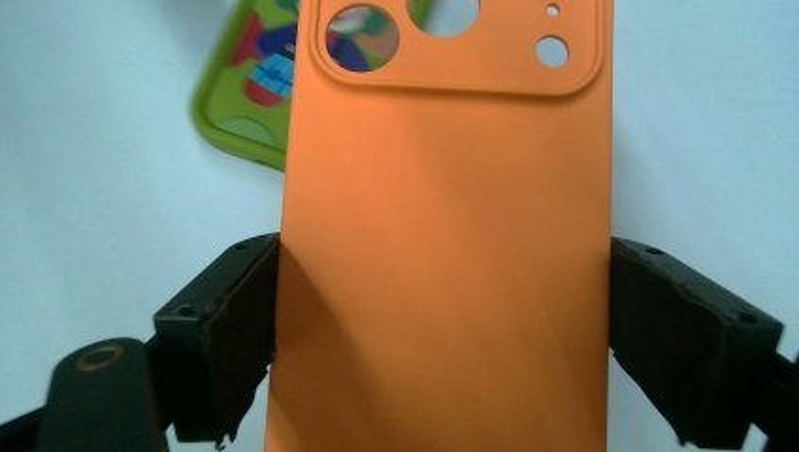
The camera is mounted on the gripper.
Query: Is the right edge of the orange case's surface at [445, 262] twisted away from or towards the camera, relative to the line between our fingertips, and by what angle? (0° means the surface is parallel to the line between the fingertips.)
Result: towards by 2°
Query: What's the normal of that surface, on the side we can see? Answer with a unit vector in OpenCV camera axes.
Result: x=-0.02, y=-0.04, z=-1.00
